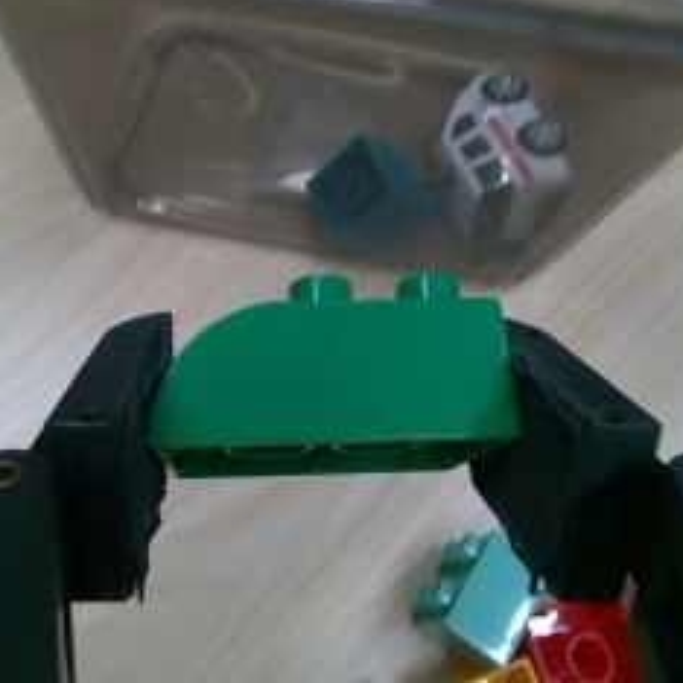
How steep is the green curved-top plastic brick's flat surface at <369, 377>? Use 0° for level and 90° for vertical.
6 degrees
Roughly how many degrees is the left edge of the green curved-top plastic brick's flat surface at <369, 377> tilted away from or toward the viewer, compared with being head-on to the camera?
9 degrees toward
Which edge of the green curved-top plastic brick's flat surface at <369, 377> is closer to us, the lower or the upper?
Lower
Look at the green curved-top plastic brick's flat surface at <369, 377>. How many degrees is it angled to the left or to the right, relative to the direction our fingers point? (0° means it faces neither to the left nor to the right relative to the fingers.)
0 degrees
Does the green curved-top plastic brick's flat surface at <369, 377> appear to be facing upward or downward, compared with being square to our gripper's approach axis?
Up
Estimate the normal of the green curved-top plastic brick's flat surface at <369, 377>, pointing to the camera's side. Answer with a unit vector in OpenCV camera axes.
x=0.11, y=-0.35, z=-0.93
